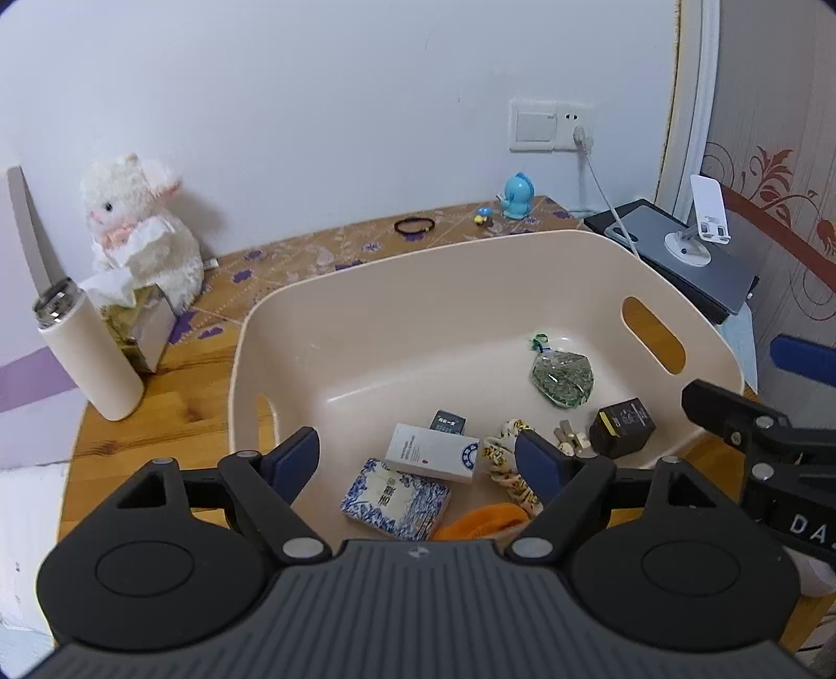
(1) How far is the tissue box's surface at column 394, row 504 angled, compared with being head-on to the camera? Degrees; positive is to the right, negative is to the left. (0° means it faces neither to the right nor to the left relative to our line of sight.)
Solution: -6
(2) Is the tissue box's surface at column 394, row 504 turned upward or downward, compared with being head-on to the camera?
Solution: up
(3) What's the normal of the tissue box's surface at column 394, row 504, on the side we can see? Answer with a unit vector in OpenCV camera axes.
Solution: [-0.04, -0.66, -0.75]
